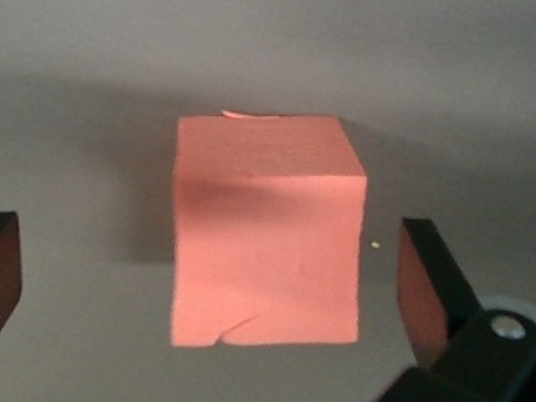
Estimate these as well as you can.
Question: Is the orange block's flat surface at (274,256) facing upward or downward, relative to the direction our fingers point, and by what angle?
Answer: Down by 3 degrees

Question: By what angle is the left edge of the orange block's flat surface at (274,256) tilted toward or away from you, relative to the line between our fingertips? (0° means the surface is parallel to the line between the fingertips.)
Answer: Toward by 5 degrees

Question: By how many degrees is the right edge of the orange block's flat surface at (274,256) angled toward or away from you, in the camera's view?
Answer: Away by 8 degrees

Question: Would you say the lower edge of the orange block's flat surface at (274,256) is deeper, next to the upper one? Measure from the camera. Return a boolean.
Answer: True

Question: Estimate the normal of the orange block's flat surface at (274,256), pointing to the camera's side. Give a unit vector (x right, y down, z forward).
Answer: (0.11, 0.42, -0.90)

